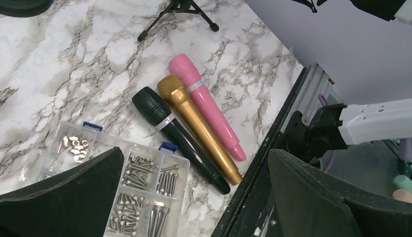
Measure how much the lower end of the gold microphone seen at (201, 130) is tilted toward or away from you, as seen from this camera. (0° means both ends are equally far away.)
away from me by 10°
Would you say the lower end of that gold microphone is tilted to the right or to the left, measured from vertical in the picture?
to the right
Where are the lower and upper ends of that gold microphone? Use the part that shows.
(239, 182) and (164, 78)
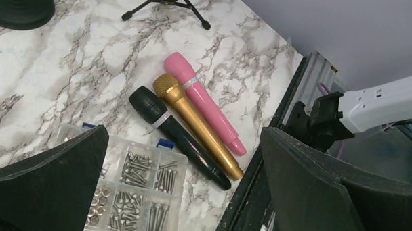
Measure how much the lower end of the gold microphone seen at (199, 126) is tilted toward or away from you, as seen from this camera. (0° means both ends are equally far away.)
away from me by 8°
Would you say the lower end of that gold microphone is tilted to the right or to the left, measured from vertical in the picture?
to the right
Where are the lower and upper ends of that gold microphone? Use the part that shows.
(240, 177) and (159, 77)
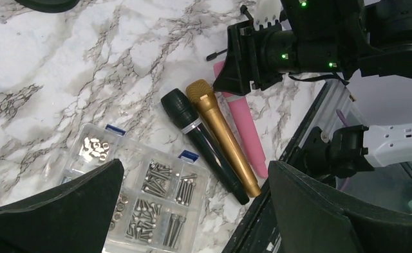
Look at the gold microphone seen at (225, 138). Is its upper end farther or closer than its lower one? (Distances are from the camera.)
closer
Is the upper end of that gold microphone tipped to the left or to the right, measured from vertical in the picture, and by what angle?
to the left by 29°
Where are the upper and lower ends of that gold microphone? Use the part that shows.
(194, 81) and (257, 196)
